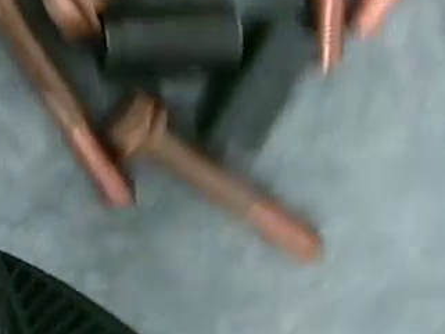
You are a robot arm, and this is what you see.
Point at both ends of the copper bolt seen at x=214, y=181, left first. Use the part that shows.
x=119, y=116 and x=320, y=254
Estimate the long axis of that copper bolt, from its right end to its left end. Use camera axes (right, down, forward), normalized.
[-0.70, -0.51, -0.50]
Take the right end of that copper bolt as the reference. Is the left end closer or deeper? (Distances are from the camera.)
closer
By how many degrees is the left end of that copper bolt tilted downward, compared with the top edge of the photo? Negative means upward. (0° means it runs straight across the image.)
-35
